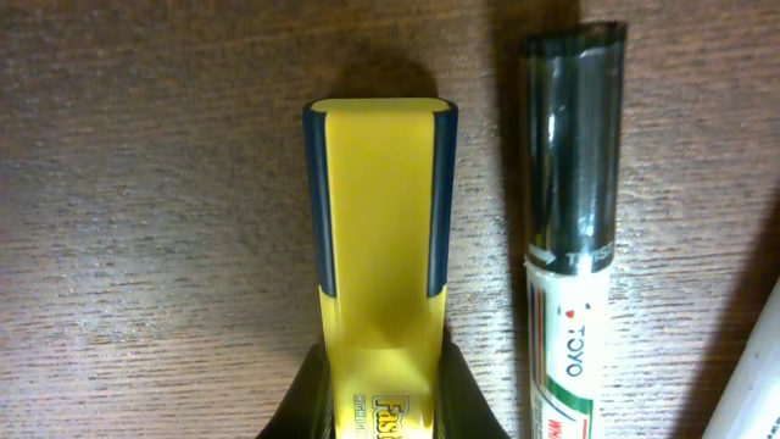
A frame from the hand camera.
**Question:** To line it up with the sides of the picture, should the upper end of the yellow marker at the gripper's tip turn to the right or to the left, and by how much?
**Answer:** turn it 3 degrees right

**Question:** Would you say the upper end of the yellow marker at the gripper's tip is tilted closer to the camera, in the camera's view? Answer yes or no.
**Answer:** yes

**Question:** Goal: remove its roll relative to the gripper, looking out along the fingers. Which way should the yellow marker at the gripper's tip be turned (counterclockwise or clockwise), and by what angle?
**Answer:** turn it 2 degrees CW

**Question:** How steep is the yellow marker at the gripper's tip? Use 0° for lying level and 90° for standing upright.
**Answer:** 4 degrees

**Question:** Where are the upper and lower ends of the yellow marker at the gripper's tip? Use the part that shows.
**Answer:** (374, 99) and (390, 438)

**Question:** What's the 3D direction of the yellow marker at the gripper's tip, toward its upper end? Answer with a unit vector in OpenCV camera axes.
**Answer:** [-0.03, -0.91, -0.41]

